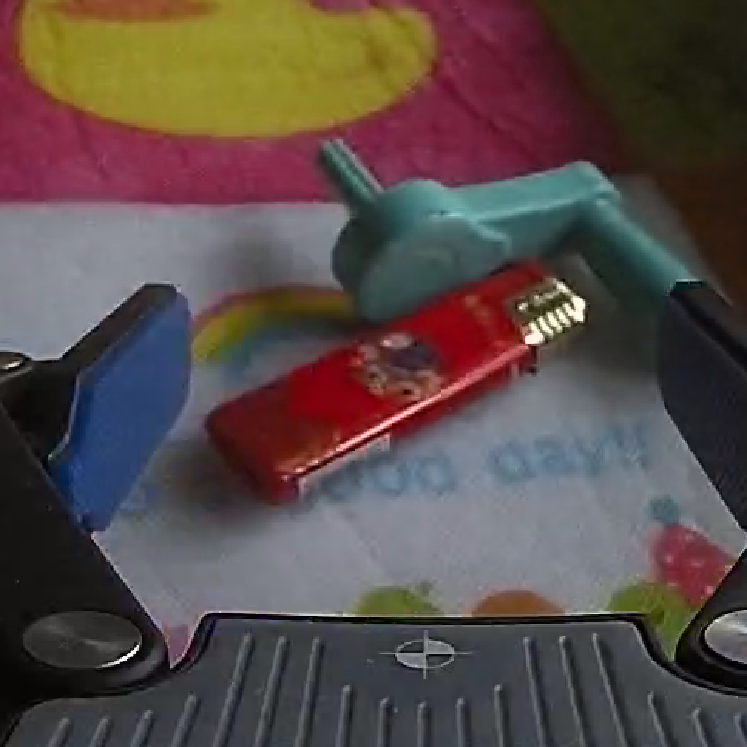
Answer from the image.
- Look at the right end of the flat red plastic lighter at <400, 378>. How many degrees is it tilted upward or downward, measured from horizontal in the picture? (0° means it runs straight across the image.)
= 27° up
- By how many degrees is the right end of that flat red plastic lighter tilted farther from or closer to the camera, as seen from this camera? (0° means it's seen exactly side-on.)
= 30° farther
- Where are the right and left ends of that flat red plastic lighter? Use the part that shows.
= <575, 287> and <223, 464>
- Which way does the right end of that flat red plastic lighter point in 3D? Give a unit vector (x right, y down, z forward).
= (0.79, -0.40, 0.47)
